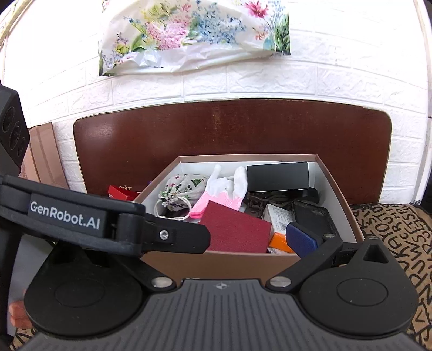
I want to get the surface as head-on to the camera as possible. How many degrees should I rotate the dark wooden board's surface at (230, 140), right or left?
Turn it 8 degrees right
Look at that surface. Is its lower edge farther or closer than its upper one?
Farther
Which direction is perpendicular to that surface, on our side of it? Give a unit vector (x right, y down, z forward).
(-0.20, 0.35, -0.92)
